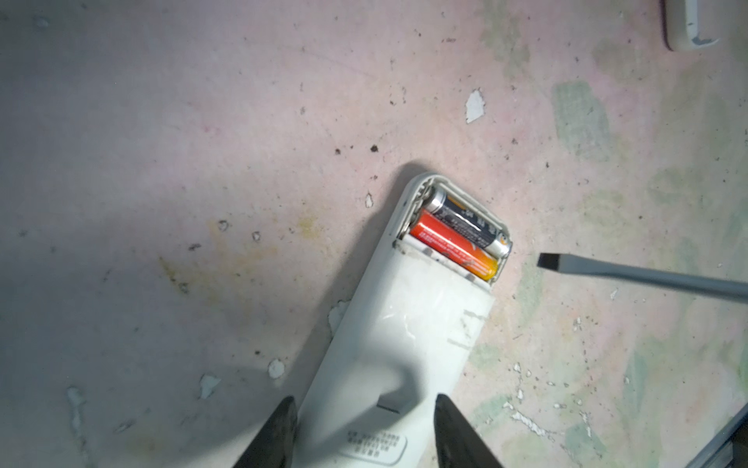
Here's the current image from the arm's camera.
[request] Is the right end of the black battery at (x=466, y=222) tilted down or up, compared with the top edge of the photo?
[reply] down
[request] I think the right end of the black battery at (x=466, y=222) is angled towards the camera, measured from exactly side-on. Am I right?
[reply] no
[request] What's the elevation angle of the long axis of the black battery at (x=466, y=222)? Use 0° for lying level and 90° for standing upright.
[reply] 1 degree
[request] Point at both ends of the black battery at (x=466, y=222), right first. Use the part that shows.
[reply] (x=509, y=252) and (x=427, y=195)
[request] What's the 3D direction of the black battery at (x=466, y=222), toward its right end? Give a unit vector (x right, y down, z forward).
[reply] [0.83, 0.45, 0.32]
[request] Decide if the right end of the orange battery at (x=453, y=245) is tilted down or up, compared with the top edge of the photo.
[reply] down
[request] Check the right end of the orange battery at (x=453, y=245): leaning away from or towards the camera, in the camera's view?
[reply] away
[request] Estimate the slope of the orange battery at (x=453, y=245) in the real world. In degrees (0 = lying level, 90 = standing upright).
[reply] 0 degrees
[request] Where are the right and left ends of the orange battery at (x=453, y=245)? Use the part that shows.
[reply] (x=496, y=273) and (x=414, y=220)
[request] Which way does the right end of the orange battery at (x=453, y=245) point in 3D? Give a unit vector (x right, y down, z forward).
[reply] [0.83, 0.44, 0.34]
